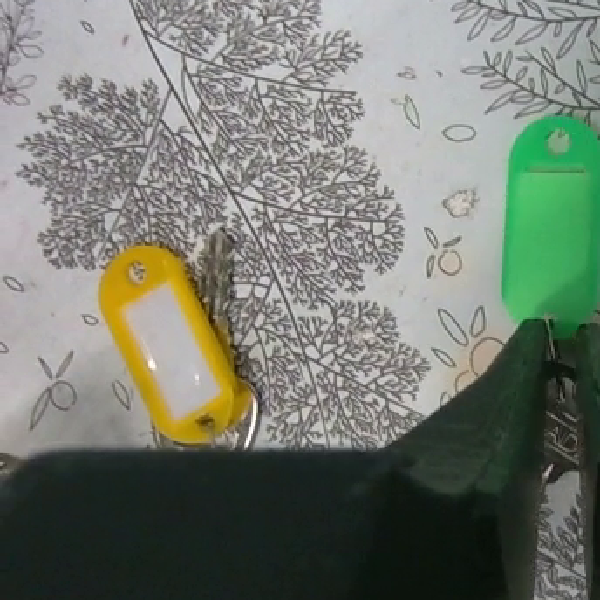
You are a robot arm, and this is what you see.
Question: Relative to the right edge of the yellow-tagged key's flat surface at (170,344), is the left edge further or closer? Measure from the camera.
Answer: further

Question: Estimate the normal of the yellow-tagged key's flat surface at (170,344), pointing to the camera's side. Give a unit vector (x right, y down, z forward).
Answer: (-0.48, -0.02, -0.88)

